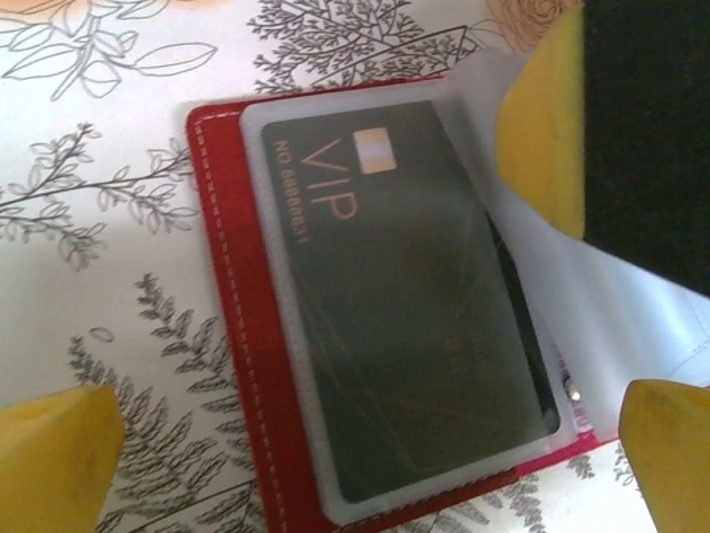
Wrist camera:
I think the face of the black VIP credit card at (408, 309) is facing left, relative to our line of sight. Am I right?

Nope

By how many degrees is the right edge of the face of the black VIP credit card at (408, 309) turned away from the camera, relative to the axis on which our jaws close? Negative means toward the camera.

13

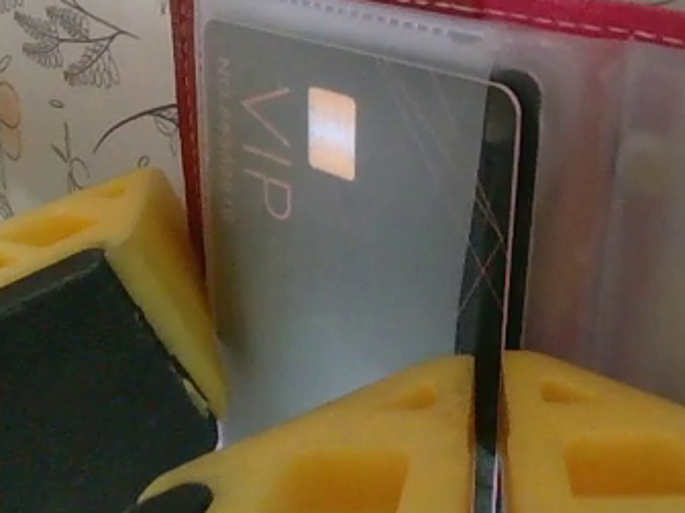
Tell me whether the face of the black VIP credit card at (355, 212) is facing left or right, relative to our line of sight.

Left

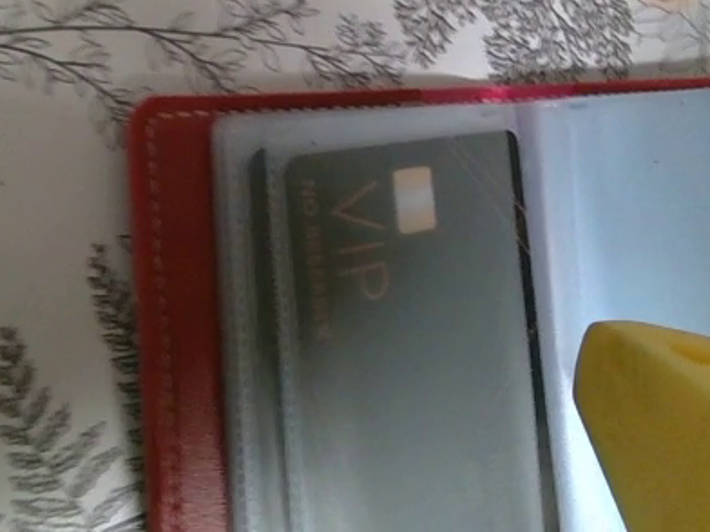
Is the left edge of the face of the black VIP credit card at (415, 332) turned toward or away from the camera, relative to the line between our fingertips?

Toward the camera

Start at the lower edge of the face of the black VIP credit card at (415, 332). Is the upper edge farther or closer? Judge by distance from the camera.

Closer

